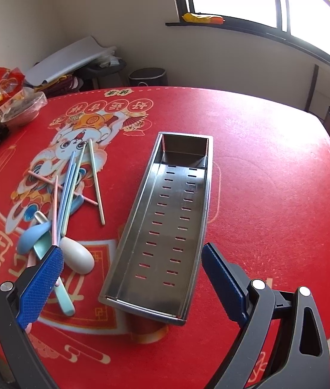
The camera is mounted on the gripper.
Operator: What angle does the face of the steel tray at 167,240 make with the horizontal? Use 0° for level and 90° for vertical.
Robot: 1°
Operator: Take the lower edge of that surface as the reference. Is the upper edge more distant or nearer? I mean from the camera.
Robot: more distant
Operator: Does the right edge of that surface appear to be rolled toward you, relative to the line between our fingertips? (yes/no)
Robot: yes
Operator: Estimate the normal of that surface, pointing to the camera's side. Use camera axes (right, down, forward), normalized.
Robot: (-0.03, -0.57, -0.82)
